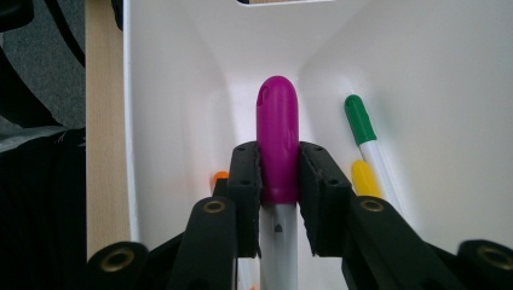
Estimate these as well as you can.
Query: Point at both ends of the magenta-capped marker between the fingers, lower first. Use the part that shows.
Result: column 279, row 203 and column 276, row 76
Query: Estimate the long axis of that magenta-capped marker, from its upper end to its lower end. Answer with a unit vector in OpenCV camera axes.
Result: x=-0.01, y=0.96, z=-0.29
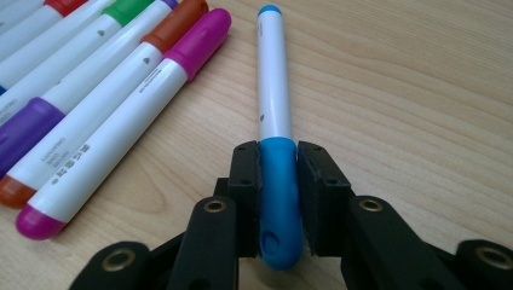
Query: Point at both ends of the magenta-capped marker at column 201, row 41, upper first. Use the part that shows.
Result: column 227, row 11 and column 176, row 69
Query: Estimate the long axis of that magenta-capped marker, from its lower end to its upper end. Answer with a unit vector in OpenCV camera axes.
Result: x=0.47, y=-0.79, z=0.40
